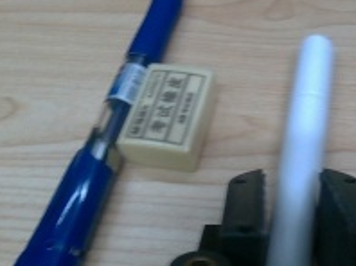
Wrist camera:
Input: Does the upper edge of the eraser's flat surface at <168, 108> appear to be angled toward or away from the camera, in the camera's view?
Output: Away from the camera
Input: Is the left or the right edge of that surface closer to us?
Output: The right edge
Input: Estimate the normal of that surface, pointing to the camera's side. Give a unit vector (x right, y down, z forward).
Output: [-0.18, -0.58, -0.79]
